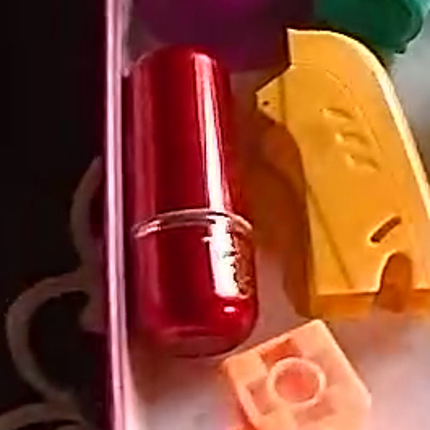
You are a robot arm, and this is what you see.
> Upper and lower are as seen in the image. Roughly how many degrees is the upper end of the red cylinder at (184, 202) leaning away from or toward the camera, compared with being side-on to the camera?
Away by 28 degrees.
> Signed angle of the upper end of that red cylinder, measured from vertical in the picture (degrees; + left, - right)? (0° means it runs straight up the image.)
5
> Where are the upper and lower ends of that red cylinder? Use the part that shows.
(172, 46) and (199, 357)
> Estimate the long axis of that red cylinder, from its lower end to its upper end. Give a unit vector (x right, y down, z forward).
[-0.09, -0.89, 0.44]
